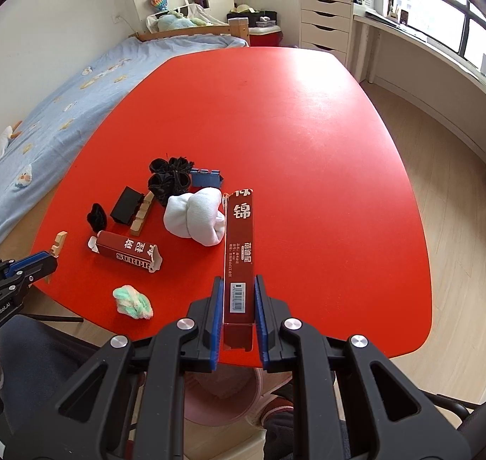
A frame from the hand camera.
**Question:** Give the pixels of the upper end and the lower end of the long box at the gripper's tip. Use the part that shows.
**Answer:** <240, 188> and <238, 351>

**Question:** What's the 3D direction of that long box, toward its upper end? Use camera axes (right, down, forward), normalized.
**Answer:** x=0.00, y=-0.93, z=0.37

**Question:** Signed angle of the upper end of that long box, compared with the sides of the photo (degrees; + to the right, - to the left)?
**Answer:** 1

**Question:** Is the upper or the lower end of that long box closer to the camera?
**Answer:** The lower end.

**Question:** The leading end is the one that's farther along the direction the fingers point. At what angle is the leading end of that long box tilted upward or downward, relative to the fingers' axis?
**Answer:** Upward by 53 degrees.

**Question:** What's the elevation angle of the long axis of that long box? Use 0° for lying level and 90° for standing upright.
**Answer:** 6 degrees.

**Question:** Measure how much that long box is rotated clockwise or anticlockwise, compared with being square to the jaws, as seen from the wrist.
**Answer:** Clockwise by 1 degree.

